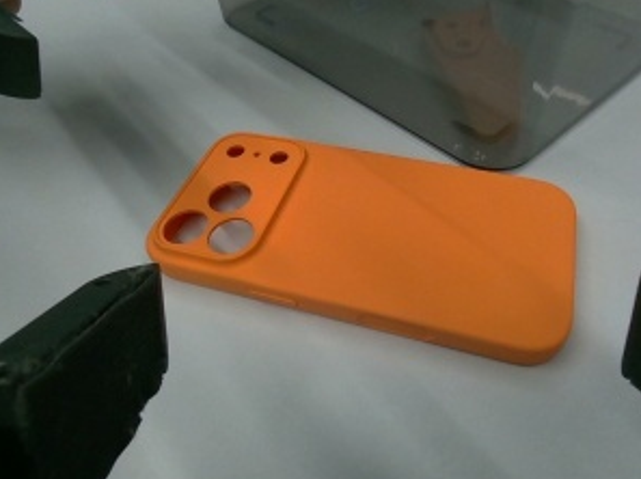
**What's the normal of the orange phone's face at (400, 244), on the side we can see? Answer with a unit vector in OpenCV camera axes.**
(-0.10, -0.61, -0.79)

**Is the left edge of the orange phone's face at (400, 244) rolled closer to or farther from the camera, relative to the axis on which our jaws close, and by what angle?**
farther from the camera by 4 deg

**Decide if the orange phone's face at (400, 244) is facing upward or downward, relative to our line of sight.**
upward

